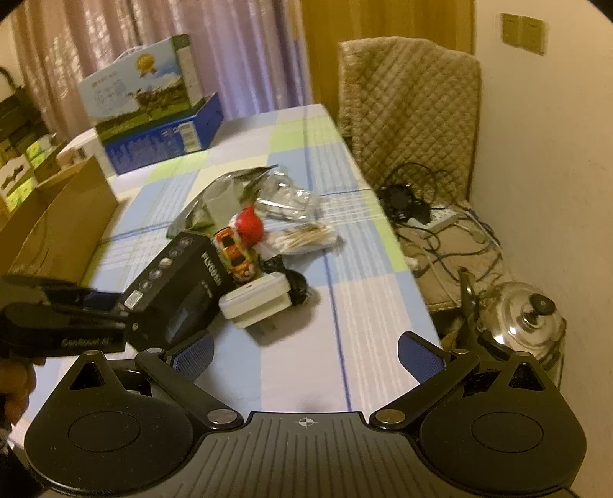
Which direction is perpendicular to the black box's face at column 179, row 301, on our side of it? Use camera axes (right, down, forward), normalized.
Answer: (0.87, 0.07, -0.49)
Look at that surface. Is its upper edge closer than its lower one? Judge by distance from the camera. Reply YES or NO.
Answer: YES
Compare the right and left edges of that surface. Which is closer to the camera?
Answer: the left edge
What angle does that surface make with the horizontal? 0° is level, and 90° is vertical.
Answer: 79°
